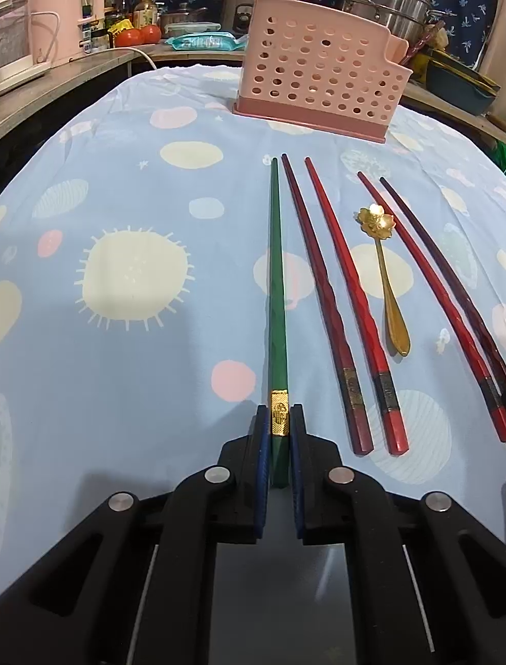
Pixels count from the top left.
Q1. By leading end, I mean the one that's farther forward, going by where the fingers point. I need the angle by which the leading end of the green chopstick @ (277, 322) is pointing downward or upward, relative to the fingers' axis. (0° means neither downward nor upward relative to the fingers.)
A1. Upward by 43°.

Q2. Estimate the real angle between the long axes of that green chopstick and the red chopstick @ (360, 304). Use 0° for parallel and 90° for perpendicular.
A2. 6°.

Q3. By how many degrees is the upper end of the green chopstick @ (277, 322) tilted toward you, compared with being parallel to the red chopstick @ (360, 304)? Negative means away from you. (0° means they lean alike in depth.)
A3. -2

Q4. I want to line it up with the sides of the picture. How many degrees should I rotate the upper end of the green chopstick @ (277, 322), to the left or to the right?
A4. Turn it to the right by 1°.

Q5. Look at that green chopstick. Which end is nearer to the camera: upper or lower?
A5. The lower end.

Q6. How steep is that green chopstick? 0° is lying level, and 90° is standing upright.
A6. 1°.

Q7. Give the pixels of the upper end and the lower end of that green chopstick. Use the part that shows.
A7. (274, 157) and (280, 487)

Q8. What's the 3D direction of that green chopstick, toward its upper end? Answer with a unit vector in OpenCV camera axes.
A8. [0.02, -0.85, 0.53]

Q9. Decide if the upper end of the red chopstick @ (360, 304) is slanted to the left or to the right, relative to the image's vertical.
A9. To the left.

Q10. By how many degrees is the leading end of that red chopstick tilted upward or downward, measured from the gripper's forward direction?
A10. Upward by 44°.

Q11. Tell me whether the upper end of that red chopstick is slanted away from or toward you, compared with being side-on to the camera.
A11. Away from me.

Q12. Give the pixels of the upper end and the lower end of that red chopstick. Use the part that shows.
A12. (306, 158) and (400, 454)

